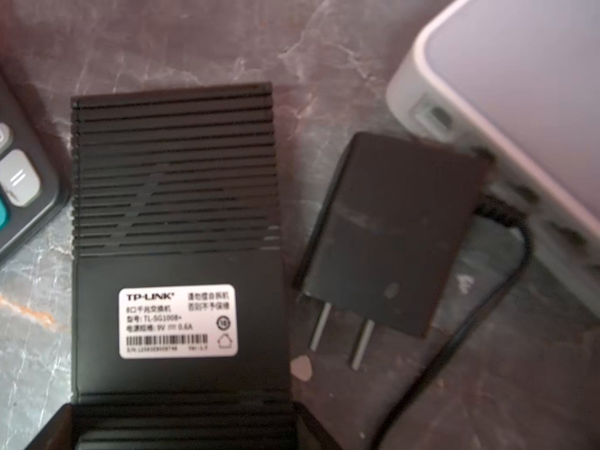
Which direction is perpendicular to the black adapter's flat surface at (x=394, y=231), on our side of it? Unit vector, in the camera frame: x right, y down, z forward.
(0.10, -0.17, -0.98)
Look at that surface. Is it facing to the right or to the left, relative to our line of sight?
Right.
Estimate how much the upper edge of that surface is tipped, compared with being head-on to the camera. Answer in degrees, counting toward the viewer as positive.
-9
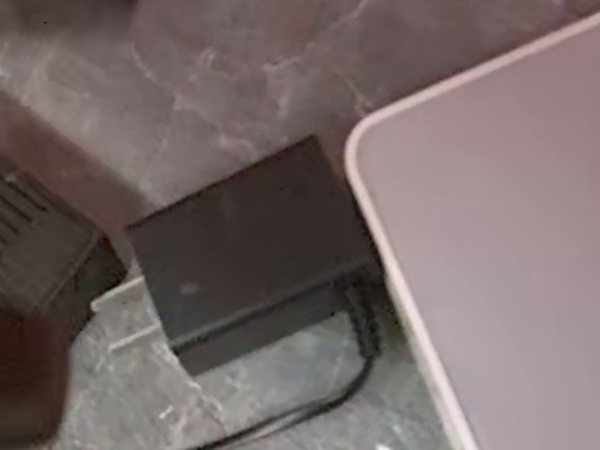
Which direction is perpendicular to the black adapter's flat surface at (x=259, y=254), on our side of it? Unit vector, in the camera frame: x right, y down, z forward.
(-0.11, -0.38, -0.92)
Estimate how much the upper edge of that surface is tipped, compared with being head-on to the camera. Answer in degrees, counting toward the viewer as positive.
-21
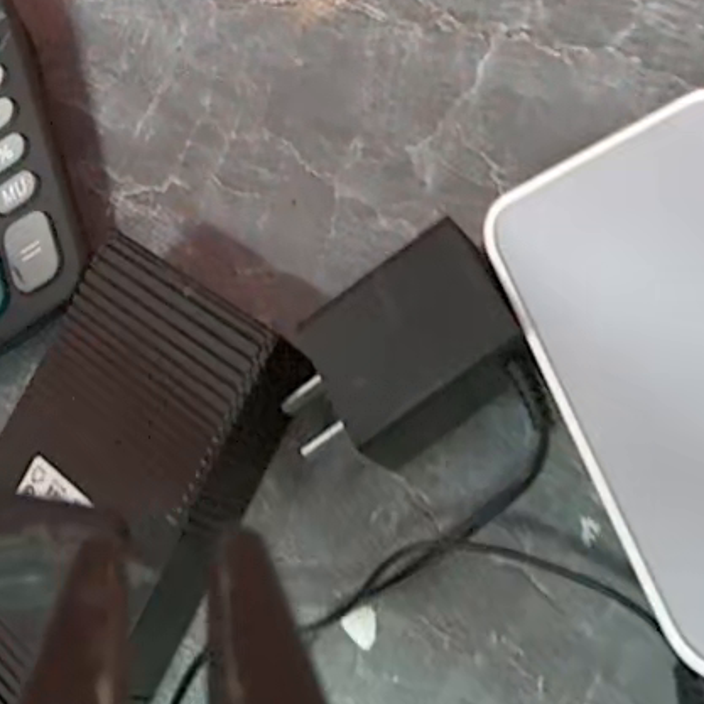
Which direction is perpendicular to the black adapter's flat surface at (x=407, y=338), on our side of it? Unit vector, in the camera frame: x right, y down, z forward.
(-0.41, -0.27, -0.87)
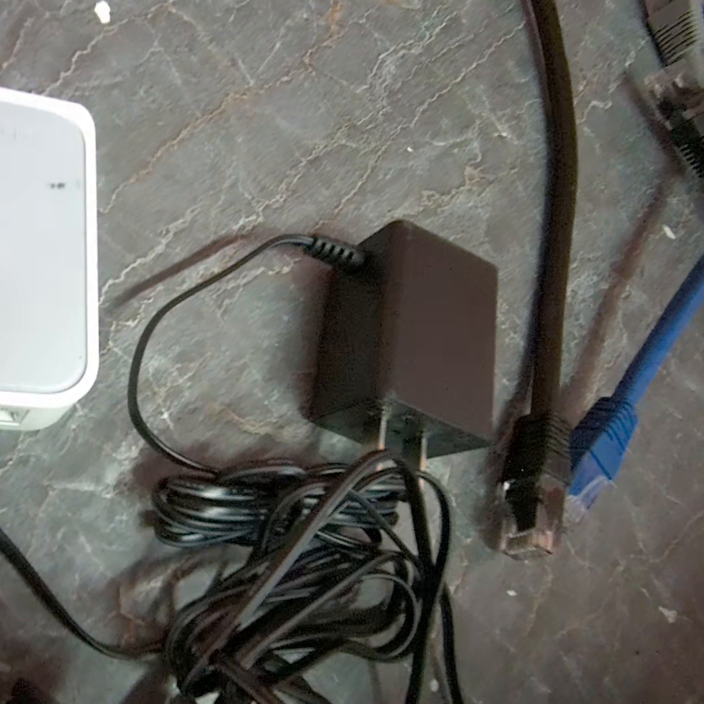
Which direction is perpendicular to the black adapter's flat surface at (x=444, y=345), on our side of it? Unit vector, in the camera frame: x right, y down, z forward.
(0.65, -0.32, -0.69)
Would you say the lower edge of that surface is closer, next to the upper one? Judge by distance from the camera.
Yes.
